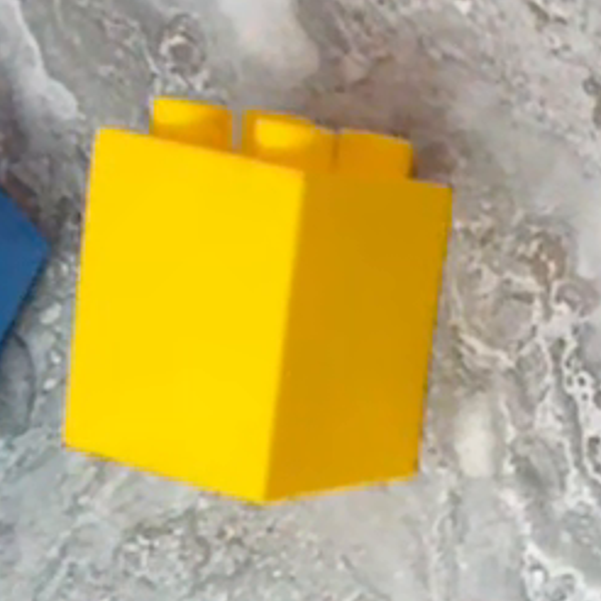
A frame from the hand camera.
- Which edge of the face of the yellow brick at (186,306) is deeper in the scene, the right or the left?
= the left edge
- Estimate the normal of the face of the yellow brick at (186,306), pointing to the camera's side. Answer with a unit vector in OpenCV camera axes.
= (-0.61, 0.01, -0.79)
